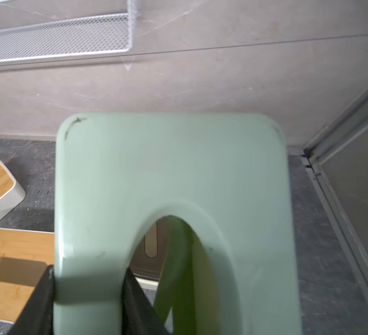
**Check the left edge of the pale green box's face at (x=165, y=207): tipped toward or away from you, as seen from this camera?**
Toward

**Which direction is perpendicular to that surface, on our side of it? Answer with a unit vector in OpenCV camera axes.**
[0.46, -0.10, -0.88]

